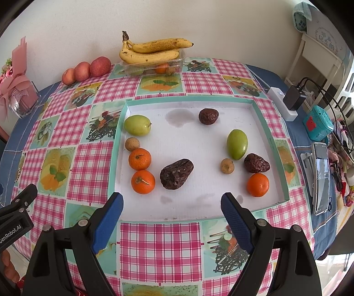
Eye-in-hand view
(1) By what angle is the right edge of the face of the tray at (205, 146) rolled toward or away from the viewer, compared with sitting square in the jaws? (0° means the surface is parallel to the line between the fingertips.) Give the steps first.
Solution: Normal (right, down, forward): [0.00, -0.49, -0.87]
Line between the fingertips: [1.00, 0.00, 0.04]
Result: 2° toward
